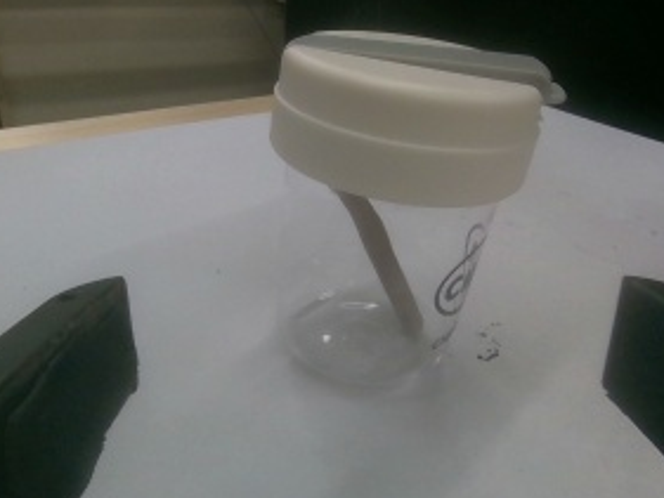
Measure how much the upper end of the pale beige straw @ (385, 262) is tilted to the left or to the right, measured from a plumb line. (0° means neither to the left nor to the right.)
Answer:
29 deg left
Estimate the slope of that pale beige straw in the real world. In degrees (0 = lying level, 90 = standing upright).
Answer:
60 deg
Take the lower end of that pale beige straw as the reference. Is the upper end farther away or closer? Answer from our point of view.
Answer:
closer
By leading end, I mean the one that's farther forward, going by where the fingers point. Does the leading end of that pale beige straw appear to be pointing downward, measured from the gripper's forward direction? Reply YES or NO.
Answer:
YES
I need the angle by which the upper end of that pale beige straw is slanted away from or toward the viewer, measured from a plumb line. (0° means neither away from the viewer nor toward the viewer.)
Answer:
11 deg toward
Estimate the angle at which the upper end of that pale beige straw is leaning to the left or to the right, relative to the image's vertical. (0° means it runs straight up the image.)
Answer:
24 deg left
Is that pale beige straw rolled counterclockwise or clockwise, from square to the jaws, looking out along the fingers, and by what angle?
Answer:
25 deg CCW
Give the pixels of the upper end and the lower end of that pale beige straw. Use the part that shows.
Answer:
(350, 186) and (419, 338)
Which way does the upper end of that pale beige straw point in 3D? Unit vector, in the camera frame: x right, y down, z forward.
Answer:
(-0.39, -0.75, -0.54)
